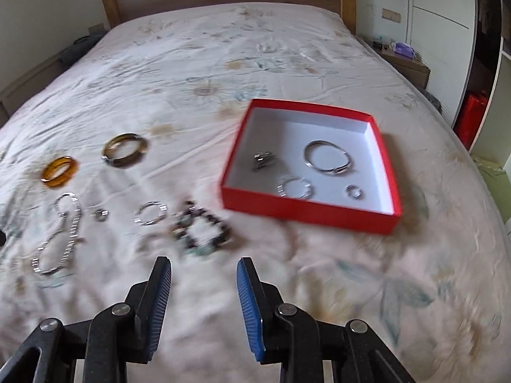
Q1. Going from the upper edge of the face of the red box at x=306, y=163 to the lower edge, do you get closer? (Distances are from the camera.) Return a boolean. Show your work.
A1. Normal (right, down, forward): (0.00, -0.65, -0.76)
Result: true

